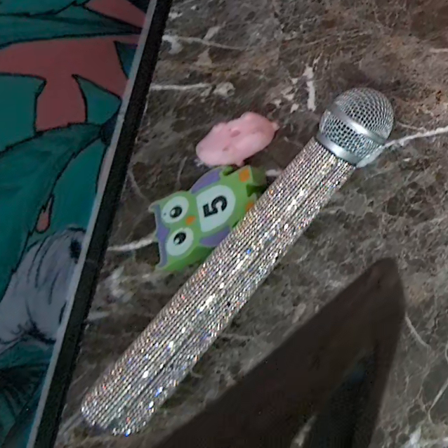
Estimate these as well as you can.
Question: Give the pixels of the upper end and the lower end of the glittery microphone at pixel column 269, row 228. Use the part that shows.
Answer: column 381, row 94 and column 102, row 429

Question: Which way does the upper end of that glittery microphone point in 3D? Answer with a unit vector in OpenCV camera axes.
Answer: [0.55, -0.77, -0.32]

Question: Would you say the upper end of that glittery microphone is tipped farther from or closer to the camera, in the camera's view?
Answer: closer

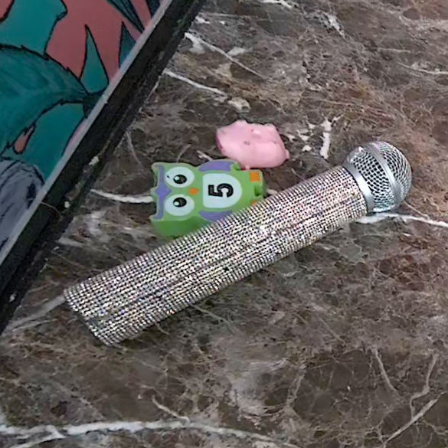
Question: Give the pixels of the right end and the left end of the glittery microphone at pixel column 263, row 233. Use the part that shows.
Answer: column 408, row 164 and column 81, row 320

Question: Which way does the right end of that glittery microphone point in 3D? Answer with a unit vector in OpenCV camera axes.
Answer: [0.87, -0.48, 0.08]

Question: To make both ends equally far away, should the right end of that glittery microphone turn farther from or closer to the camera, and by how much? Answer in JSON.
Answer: {"turn": "closer", "degrees": 7}

